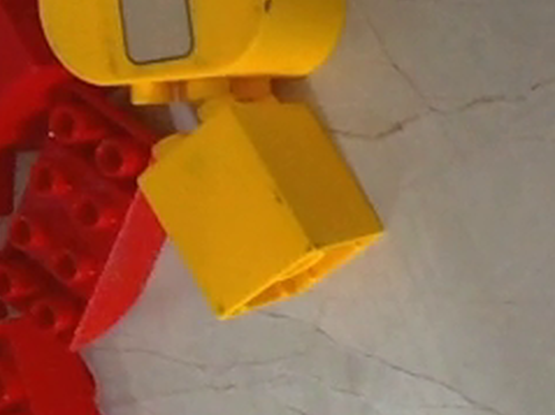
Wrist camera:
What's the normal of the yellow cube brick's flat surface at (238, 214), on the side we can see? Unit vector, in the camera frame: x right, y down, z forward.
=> [-0.56, 0.09, -0.82]
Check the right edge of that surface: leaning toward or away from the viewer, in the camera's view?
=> toward the viewer
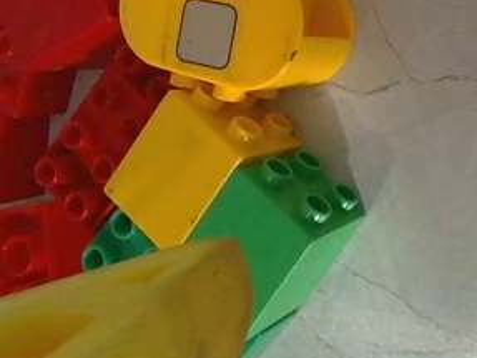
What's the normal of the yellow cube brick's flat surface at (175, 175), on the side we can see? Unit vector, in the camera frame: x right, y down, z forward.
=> [-0.60, 0.14, -0.78]
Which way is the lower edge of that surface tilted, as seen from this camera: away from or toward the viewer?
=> away from the viewer
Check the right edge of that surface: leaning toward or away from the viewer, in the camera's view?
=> toward the viewer
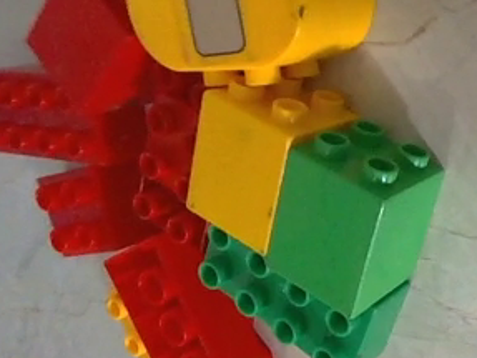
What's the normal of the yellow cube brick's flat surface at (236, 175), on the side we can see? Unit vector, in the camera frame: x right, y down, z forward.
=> [-0.72, 0.25, -0.65]
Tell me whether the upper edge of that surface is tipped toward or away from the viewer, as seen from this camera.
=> toward the viewer
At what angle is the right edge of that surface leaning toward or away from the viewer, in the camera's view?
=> 48 degrees toward the viewer
